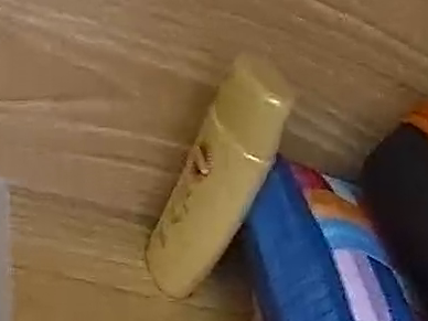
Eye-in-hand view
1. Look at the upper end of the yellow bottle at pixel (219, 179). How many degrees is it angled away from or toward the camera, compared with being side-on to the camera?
27 deg toward
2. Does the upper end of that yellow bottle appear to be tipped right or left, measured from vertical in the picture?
Right
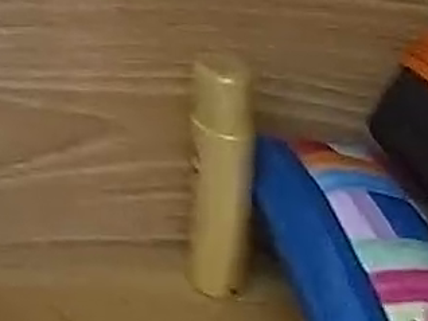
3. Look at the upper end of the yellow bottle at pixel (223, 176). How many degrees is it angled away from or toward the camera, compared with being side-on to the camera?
24 deg toward
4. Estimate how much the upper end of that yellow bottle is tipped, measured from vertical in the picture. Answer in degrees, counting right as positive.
2
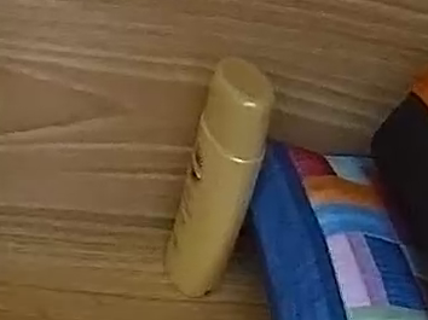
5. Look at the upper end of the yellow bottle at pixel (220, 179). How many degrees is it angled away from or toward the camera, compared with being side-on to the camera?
32 deg toward
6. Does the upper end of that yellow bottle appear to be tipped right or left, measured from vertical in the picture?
Right
